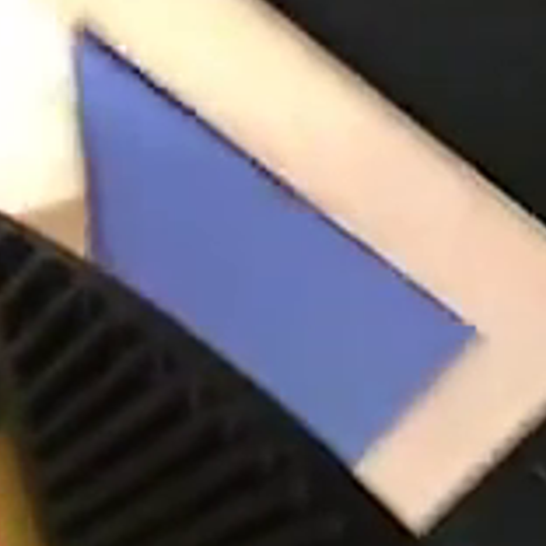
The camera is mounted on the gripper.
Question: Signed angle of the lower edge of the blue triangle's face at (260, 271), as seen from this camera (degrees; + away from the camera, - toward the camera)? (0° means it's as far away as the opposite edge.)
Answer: 30

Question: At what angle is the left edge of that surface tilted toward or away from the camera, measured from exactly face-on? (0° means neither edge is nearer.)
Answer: 8° toward

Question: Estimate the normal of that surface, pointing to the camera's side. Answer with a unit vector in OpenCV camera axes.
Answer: x=0.13, y=0.49, z=-0.86

